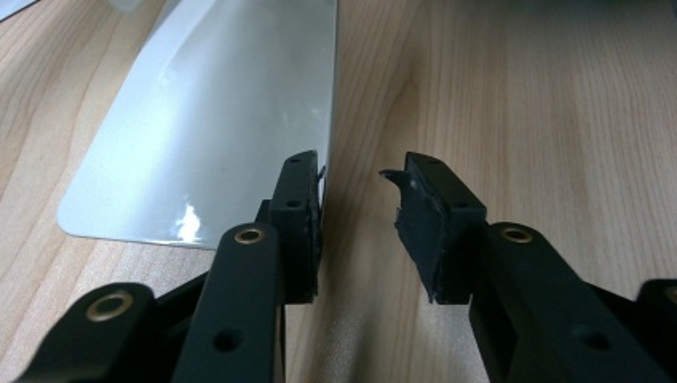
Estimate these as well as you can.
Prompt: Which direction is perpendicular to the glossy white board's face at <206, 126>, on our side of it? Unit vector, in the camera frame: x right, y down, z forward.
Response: (0.03, -0.47, -0.88)

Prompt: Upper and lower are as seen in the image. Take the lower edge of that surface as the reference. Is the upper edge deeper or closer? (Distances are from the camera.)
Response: Deeper.

